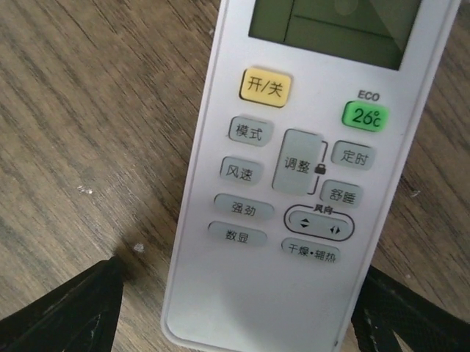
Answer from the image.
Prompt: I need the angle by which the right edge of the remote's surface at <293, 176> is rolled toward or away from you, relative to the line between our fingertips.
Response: 1 degree toward.

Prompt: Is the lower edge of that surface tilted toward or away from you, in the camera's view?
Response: Away.

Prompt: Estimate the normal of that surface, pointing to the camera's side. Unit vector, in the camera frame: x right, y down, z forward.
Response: (-0.02, 0.19, -0.98)

